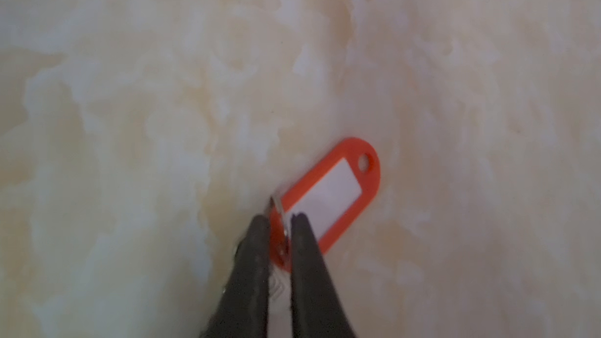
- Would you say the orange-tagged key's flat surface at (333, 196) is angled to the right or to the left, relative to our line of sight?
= Right.
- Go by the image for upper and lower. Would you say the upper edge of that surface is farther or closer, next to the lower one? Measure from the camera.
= Closer.
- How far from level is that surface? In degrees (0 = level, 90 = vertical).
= 1°.
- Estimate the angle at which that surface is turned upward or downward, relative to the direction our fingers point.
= Up by 38°.
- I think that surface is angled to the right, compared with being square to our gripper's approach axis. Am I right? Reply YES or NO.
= YES
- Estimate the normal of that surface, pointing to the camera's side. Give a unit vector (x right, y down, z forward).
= (0.41, 0.12, -0.90)
